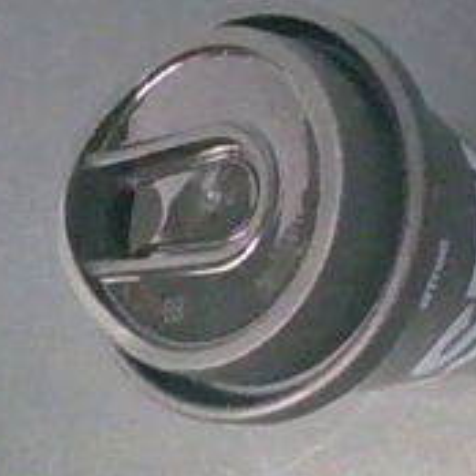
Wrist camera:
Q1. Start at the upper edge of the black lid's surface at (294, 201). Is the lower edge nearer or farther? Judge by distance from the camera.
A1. nearer

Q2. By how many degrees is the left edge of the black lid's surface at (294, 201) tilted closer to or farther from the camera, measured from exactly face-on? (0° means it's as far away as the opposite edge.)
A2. 38 degrees farther from the camera

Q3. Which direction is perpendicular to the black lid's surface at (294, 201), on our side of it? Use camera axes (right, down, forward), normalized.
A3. (-0.64, -0.17, -0.75)

